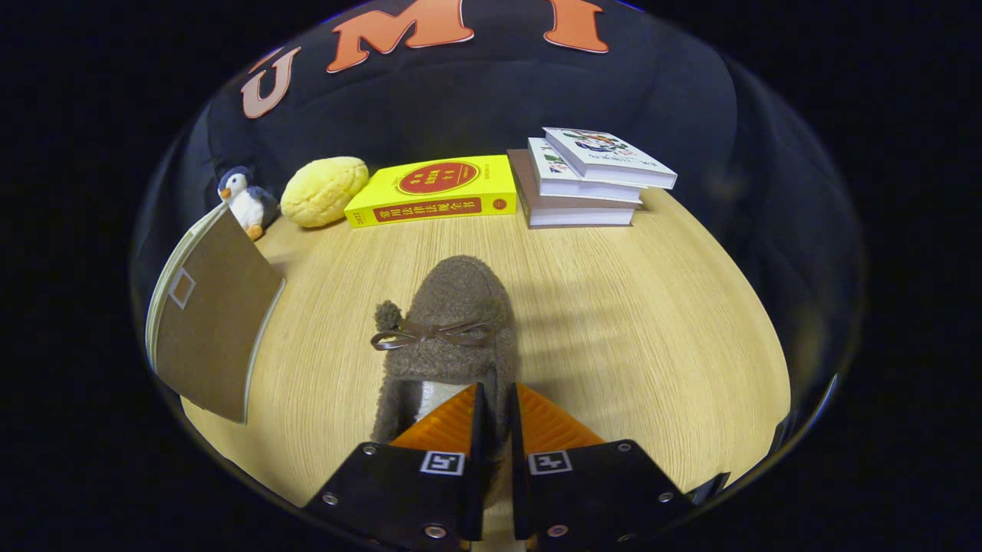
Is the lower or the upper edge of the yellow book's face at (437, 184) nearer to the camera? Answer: The lower edge
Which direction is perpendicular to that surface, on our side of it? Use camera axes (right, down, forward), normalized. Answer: (-0.04, -0.62, -0.78)
